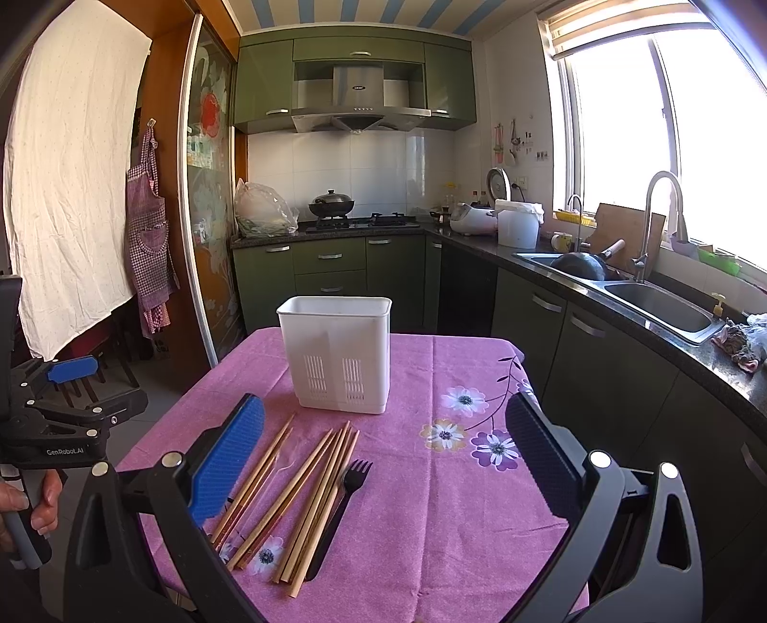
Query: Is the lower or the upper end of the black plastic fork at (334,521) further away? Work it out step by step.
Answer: Ends: upper (362,458); lower (306,582)
Axis, lower to upper (right, down, forward): x=0.27, y=-0.43, z=0.86
Result: Upper.
